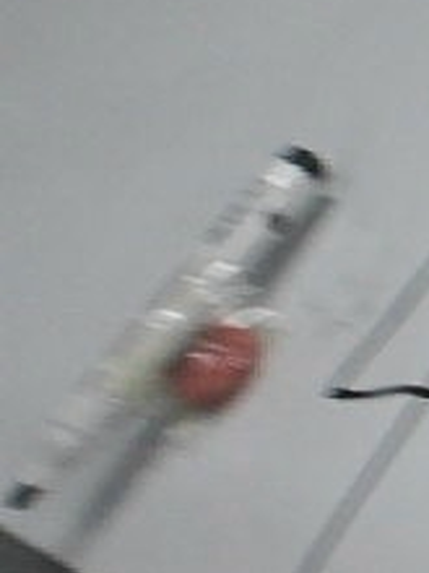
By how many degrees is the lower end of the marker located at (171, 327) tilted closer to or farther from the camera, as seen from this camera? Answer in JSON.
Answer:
{"direction": "closer", "degrees": 10}
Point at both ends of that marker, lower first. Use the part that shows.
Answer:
(9, 505) and (323, 161)
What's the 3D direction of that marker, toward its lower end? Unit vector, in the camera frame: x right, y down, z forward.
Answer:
(-0.63, 0.75, -0.21)
